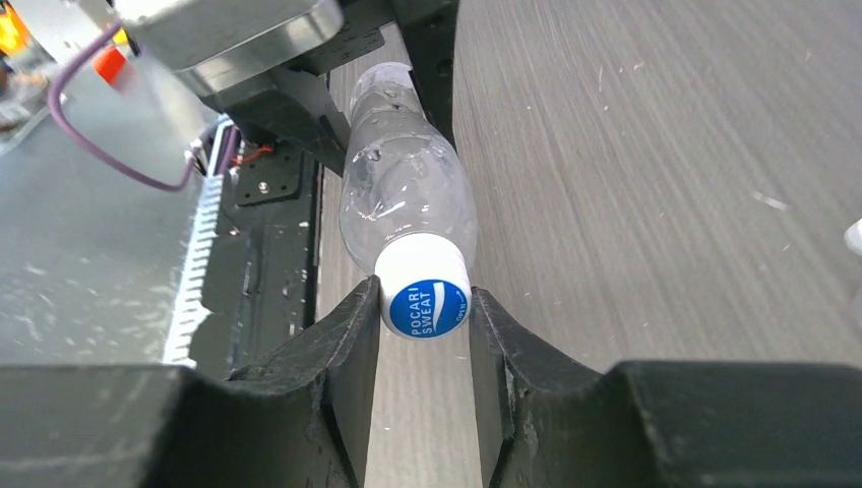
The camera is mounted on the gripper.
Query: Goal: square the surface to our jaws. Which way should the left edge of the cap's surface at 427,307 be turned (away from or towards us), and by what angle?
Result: Turn it away from us by 10°.
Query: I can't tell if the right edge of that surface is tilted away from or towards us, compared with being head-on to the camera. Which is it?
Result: Away.
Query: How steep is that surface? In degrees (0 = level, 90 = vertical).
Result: 61°.
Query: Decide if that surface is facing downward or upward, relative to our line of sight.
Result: Down.
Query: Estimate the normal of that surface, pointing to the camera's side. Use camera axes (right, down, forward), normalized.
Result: (0.16, 0.45, -0.88)
